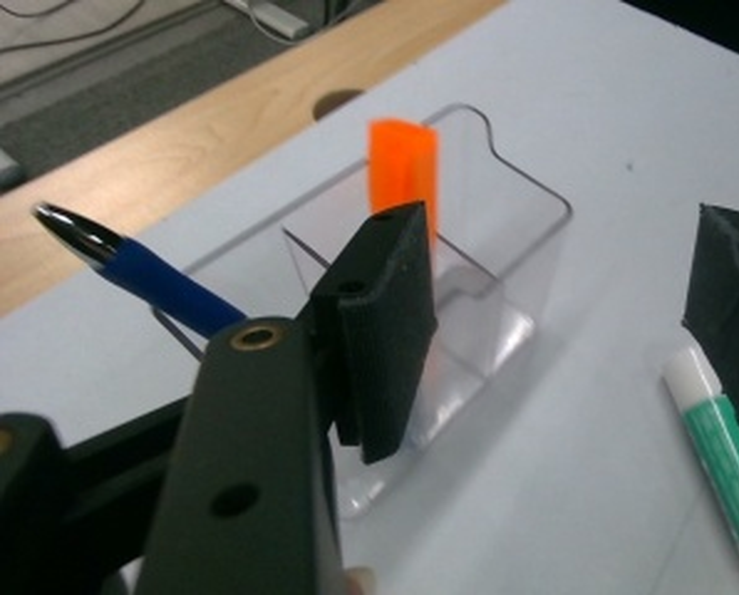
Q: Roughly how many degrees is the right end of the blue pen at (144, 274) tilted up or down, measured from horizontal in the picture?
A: down by 33°
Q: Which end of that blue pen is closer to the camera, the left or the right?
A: the left end
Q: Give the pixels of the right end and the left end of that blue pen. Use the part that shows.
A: (232, 332) and (37, 205)
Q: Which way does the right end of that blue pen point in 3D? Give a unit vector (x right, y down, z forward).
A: (0.57, 0.56, 0.60)
